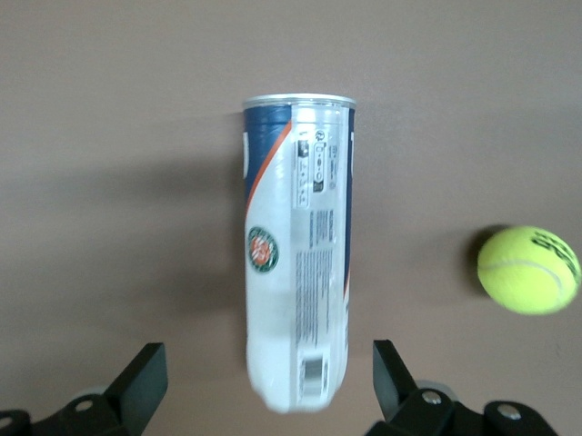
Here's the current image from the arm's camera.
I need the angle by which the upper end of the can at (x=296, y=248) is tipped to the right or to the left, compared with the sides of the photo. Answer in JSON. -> {"direction": "left", "degrees": 1}
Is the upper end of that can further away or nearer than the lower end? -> Nearer
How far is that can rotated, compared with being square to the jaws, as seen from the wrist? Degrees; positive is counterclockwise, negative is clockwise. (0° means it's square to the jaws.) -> 0
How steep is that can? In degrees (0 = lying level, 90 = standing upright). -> 1°
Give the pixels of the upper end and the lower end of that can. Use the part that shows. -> (x=294, y=93) and (x=298, y=413)
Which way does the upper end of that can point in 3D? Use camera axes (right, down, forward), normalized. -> (-0.01, -0.99, -0.16)
